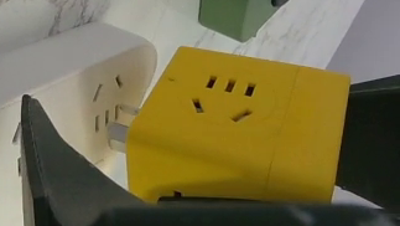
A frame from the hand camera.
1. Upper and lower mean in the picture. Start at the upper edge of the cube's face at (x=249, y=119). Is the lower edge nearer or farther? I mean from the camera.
nearer
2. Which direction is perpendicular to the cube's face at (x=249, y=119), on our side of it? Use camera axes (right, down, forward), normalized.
x=0.06, y=-0.76, z=-0.64
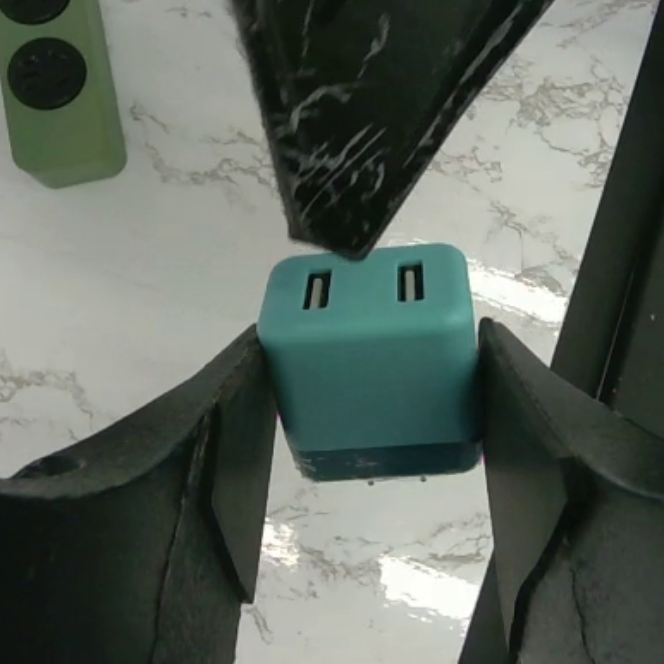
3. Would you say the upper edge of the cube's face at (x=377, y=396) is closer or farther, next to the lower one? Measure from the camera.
closer
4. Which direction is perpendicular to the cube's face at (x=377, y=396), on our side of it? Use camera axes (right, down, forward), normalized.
x=-0.10, y=0.55, z=-0.83
